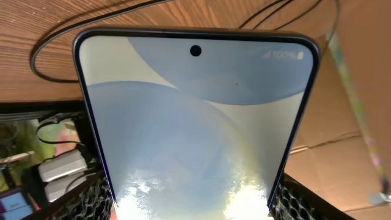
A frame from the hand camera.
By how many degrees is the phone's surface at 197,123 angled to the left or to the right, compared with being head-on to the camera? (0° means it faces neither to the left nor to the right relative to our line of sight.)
1 degree to the left
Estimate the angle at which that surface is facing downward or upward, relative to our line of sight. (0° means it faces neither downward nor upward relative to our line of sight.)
31 degrees downward
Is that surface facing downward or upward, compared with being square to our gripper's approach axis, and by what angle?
2 degrees downward
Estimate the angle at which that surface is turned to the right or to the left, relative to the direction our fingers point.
1 degree to the left
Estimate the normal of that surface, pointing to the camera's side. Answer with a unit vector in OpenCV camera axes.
[-0.02, 0.46, -0.89]
